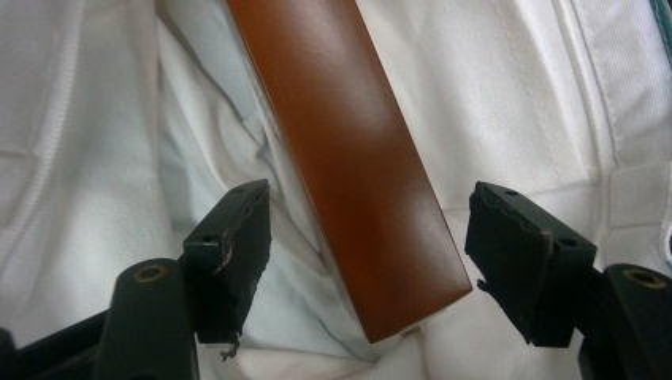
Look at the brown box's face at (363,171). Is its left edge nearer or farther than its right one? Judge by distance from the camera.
Nearer
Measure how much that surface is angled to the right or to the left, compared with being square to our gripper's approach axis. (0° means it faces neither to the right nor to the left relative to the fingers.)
Right by 7°
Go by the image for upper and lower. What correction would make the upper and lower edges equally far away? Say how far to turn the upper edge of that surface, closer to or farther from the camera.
Turn it closer to the camera by 5°
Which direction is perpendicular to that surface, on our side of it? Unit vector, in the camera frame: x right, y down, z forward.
(0.13, -0.04, -0.99)
